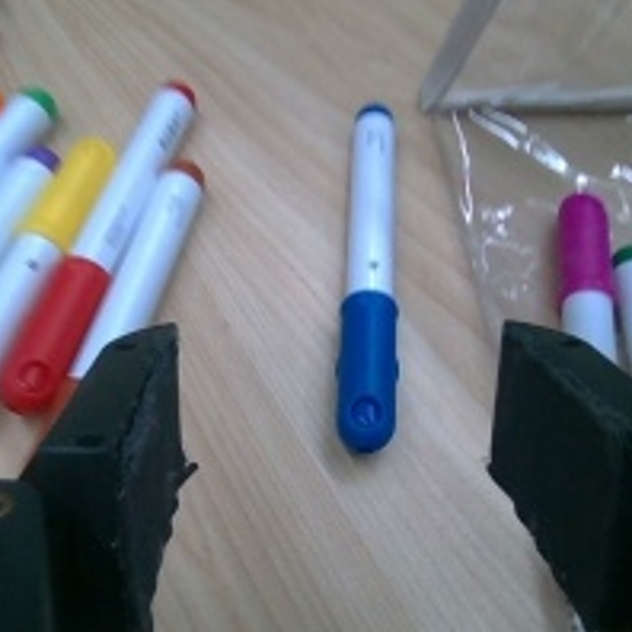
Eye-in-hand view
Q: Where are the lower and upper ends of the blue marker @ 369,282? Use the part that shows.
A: 363,452 and 374,106
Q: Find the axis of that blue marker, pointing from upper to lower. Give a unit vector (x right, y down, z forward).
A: [-0.07, 0.80, -0.59]
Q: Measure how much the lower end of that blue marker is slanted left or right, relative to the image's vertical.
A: 2° left
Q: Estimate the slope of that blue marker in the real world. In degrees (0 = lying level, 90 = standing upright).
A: 2°
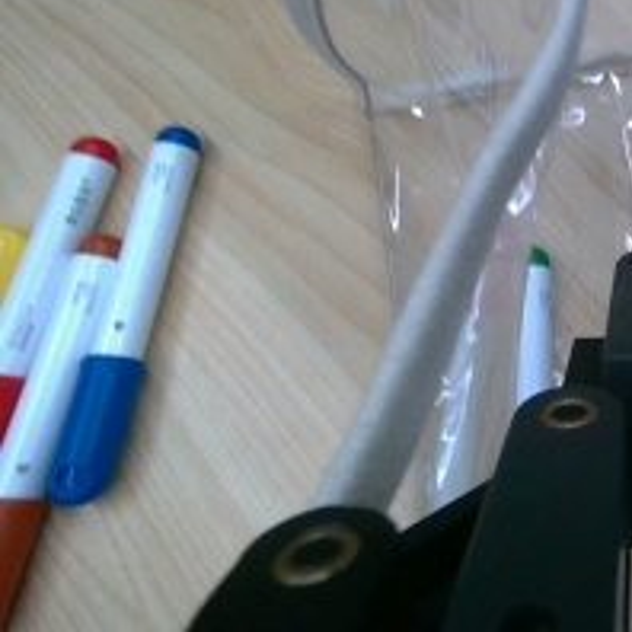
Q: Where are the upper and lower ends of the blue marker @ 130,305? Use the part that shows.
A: 178,126 and 76,502
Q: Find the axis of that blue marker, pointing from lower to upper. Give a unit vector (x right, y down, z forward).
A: [0.13, -0.96, 0.23]
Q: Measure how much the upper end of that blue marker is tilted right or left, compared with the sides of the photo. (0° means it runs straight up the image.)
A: 15° right
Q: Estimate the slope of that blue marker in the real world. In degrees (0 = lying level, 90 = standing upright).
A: 1°
